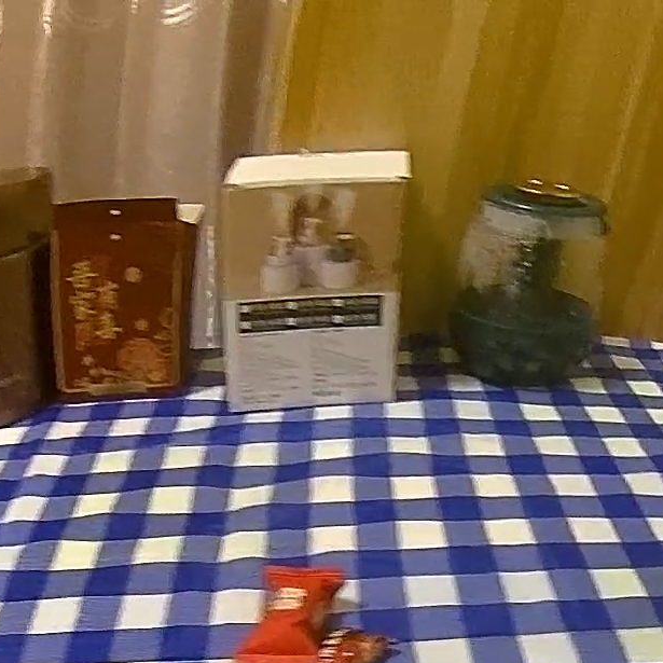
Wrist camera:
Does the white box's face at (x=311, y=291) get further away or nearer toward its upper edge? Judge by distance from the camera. Nearer.
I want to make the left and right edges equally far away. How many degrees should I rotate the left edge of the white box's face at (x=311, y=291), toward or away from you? Turn it 3 deg toward me.
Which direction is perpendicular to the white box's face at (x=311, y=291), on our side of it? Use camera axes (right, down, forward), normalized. [-0.03, 0.34, -0.94]
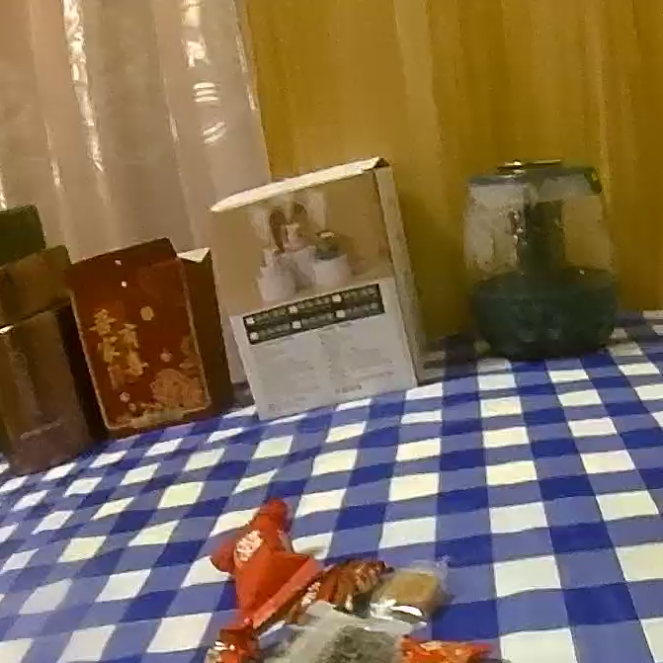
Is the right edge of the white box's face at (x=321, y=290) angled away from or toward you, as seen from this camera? Toward.
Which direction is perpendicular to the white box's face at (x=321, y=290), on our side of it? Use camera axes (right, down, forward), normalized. [-0.16, 0.22, -0.96]
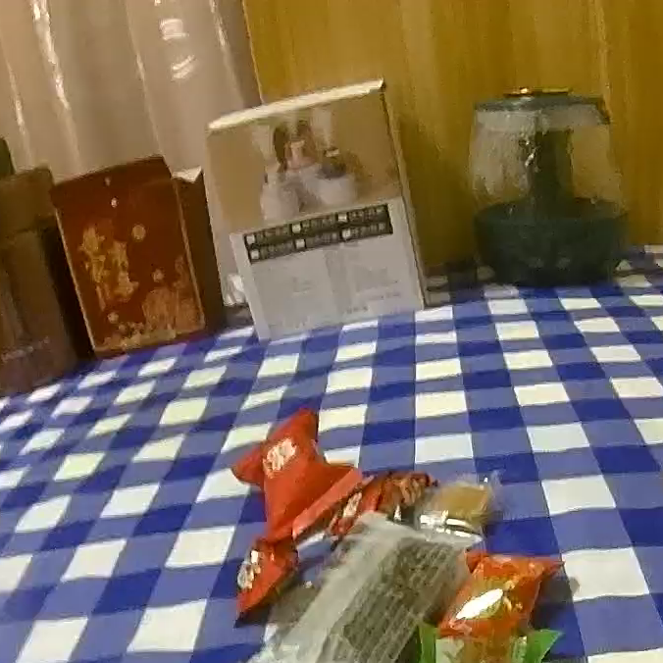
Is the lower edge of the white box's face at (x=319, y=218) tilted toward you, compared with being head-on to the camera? No.
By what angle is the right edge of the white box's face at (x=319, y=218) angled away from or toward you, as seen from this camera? 8 deg toward.
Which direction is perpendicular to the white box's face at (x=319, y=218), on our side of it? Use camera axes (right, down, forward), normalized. [-0.11, 0.30, -0.95]
